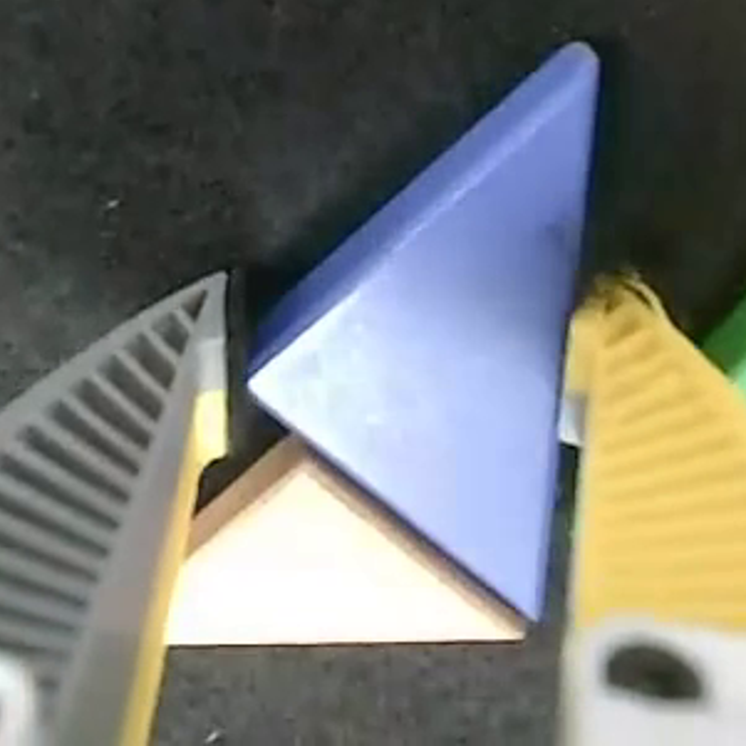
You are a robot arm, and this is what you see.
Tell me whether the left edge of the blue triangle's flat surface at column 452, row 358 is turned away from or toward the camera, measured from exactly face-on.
Toward the camera
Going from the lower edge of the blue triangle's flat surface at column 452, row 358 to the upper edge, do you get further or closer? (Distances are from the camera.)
Closer
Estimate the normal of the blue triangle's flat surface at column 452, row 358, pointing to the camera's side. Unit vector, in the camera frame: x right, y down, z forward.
(0.11, 0.57, -0.81)
